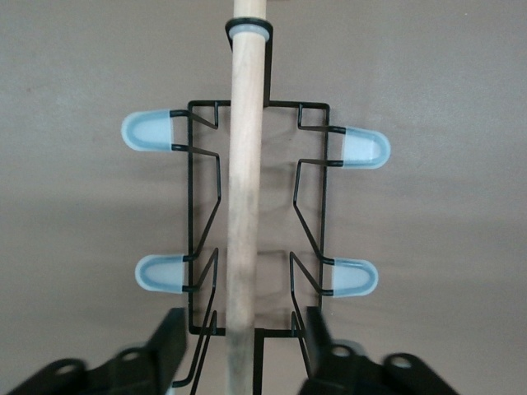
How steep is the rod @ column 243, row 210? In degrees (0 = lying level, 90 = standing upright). 0°
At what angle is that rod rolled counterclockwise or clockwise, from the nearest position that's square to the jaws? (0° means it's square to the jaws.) 3° clockwise
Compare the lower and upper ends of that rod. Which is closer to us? the upper end
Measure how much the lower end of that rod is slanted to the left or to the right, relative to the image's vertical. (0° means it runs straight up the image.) 2° to the left
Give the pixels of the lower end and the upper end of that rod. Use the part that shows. column 237, row 394 and column 249, row 32
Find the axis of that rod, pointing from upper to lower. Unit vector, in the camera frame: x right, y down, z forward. [-0.04, 0.99, 0.11]
